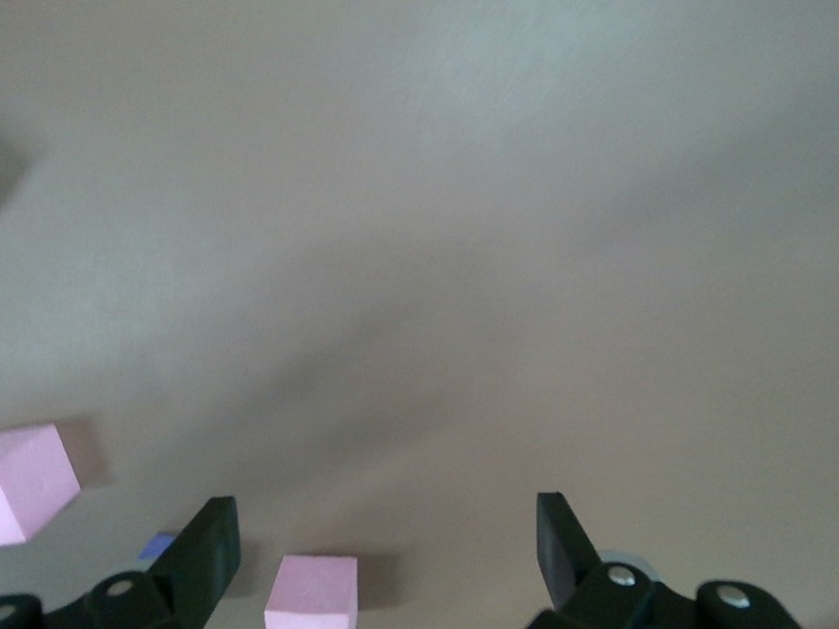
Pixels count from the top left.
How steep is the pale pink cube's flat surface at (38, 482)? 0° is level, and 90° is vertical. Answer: 81 degrees.
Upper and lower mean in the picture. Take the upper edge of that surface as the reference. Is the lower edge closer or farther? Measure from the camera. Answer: Closer.
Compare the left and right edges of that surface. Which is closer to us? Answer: The left edge.
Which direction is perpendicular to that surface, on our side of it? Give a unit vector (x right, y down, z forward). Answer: x=0.98, y=-0.19, z=0.09
